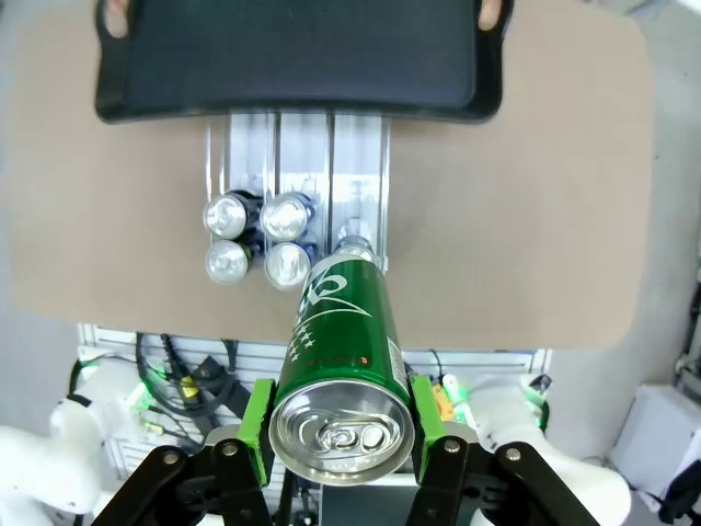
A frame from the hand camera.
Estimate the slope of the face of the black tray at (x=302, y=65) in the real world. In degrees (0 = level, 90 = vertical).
1°

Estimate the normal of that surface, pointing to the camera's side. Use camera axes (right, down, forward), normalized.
x=-0.01, y=0.17, z=-0.98

